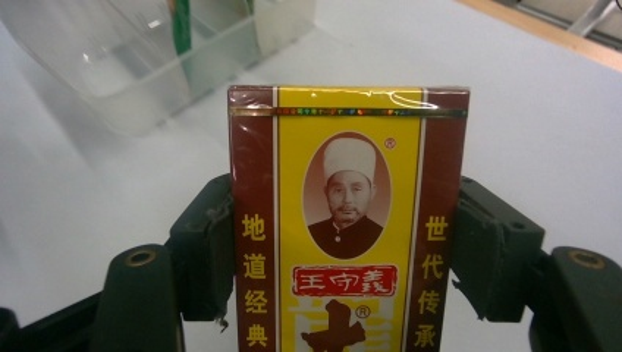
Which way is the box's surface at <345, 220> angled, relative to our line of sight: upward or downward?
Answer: downward
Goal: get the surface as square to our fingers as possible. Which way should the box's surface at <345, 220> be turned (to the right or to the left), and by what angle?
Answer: 0°
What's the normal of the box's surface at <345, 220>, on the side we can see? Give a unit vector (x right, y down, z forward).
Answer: x=0.00, y=0.19, z=-0.98
